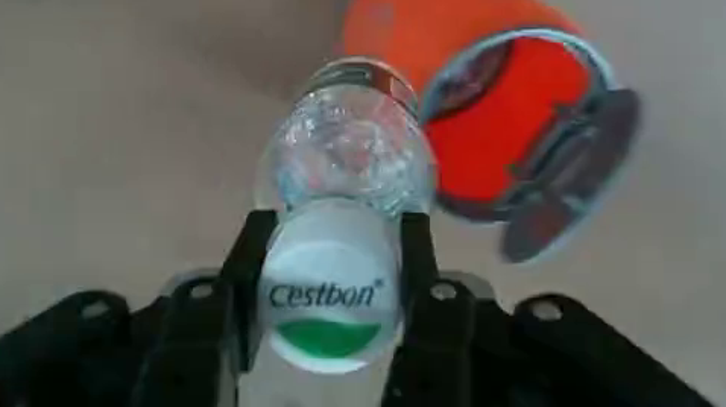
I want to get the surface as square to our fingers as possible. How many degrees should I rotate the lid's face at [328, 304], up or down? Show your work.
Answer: Normal (right, down, forward): [-0.01, 0.38, -0.92]
Fingers: [0.03, -0.37, 0.93]
Result: Turn it 1° up
